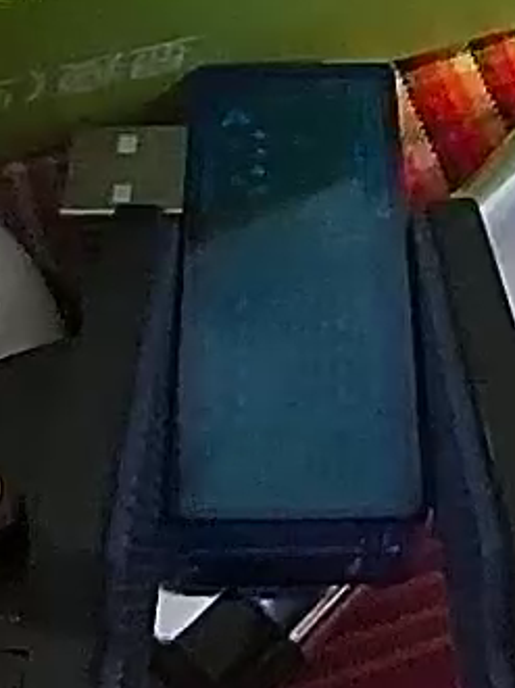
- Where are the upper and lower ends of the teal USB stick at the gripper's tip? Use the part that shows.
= (x=297, y=63) and (x=289, y=596)
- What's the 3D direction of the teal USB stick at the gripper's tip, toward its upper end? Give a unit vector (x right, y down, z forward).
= (0.03, -0.88, 0.47)
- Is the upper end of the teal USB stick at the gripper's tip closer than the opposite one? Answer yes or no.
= No
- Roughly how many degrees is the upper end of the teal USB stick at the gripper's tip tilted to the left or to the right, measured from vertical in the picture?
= 1 deg right
